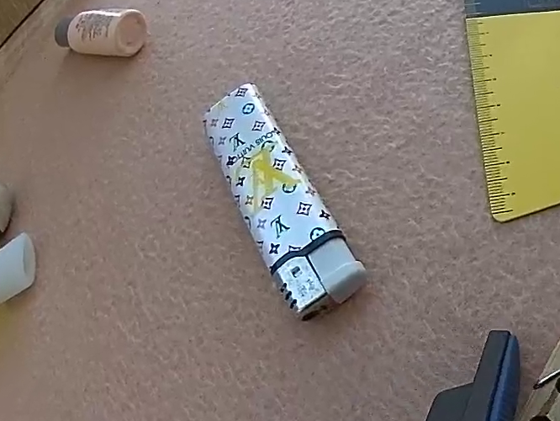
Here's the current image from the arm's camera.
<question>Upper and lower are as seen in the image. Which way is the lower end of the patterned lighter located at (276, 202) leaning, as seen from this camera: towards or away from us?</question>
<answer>Towards</answer>
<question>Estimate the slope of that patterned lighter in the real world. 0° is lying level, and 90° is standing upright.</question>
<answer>0 degrees</answer>
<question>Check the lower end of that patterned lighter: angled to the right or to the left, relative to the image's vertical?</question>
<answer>Right</answer>
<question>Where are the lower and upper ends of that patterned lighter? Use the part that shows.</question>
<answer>(334, 307) and (226, 93)</answer>
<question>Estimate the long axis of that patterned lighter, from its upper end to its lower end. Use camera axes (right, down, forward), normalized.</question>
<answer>[0.40, 0.74, -0.54]</answer>
